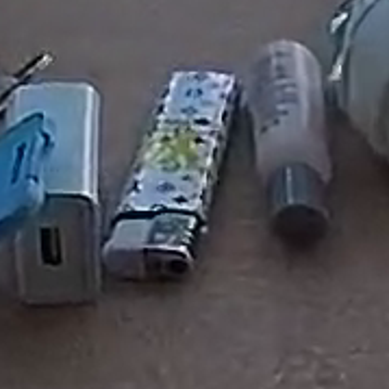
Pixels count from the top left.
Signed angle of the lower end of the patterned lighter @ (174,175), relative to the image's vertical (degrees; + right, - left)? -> -20
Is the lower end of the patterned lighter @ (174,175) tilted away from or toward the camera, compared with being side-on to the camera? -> Toward
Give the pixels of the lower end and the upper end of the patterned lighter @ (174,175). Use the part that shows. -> (135,284) and (214,65)
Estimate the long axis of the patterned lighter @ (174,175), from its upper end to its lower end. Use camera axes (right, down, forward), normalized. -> (-0.21, 0.62, -0.76)
